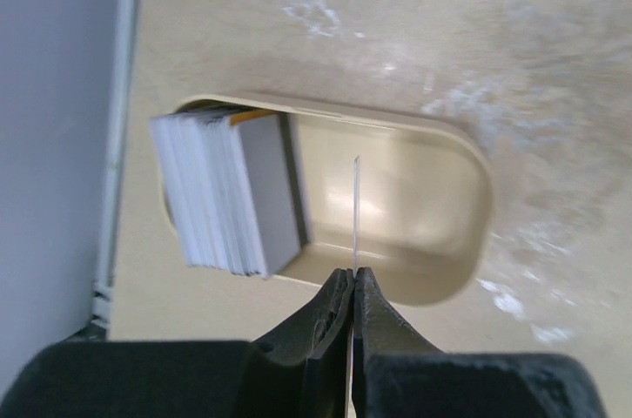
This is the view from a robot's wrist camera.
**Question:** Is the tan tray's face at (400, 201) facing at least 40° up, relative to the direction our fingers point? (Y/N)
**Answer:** N

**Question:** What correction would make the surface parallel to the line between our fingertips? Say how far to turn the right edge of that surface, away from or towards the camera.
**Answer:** Turn it away from the camera by 12°

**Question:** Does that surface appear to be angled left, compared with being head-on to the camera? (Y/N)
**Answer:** Y

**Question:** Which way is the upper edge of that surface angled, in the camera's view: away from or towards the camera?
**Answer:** Towards

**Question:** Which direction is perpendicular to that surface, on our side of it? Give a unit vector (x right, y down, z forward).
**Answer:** (-0.34, 0.31, -0.89)

